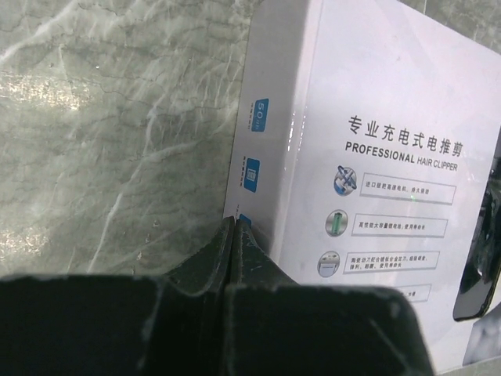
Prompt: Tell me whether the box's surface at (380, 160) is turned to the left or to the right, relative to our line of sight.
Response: right

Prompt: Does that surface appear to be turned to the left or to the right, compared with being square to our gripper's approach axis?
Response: right

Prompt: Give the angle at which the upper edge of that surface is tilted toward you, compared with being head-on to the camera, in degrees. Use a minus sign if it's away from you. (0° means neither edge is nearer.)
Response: 8

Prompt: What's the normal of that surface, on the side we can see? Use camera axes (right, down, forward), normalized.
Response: x=0.40, y=0.16, z=-0.90

